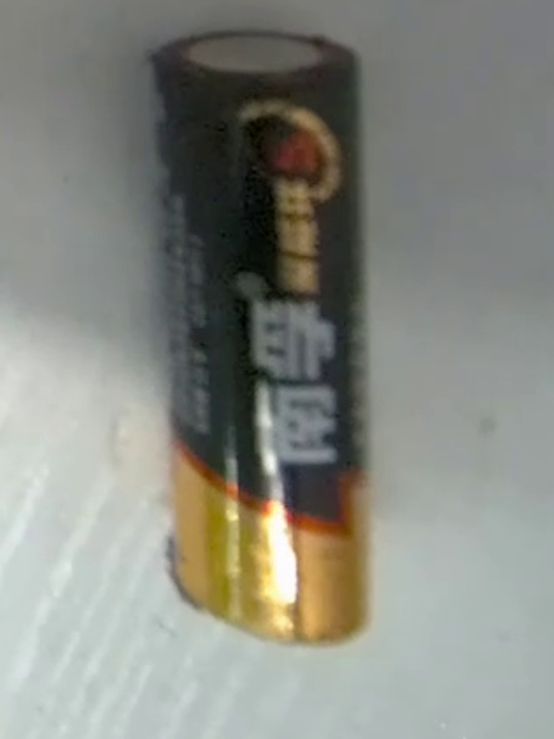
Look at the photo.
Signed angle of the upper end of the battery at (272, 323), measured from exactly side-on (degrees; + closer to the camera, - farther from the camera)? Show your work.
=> Ends: upper (273, 32); lower (271, 637)
Axis, lower to upper (right, down, forward): [0.09, -0.91, -0.40]
Result: 23
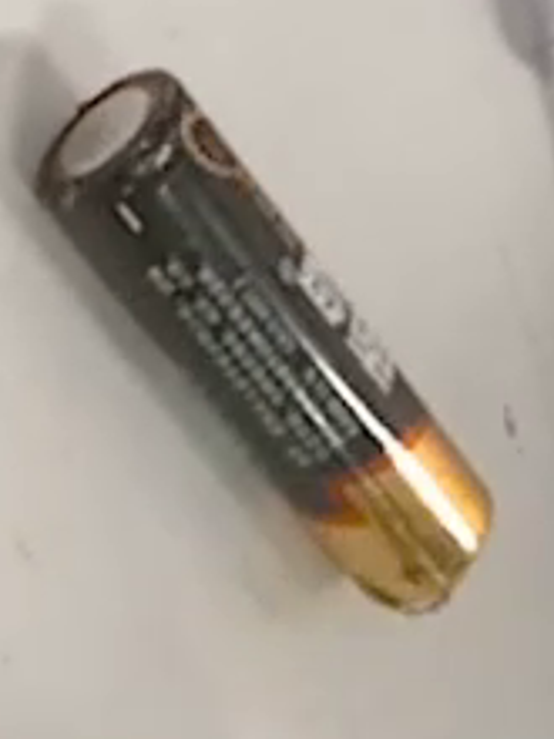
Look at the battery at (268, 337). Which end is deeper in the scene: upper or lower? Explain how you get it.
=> Ends: lower (460, 586); upper (84, 100)
Axis, upper to lower (right, down, forward): [0.56, 0.69, 0.47]
Result: The lower end
